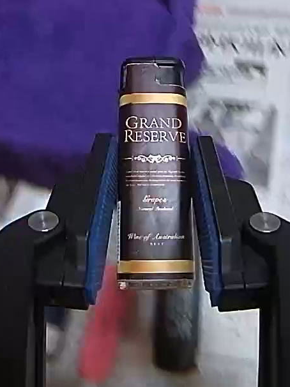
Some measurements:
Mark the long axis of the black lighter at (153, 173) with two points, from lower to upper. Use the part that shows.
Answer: (154, 288) and (152, 57)
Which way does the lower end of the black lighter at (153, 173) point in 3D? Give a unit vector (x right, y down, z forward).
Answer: (0.00, 0.98, -0.21)
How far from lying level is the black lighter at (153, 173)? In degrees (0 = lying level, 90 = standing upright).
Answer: 10°.
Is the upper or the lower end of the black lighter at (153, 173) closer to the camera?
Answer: Lower.
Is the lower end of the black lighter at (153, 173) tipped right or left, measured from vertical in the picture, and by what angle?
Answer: 0°.
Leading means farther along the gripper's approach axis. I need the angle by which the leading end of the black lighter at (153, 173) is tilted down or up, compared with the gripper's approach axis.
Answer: Up by 42°.
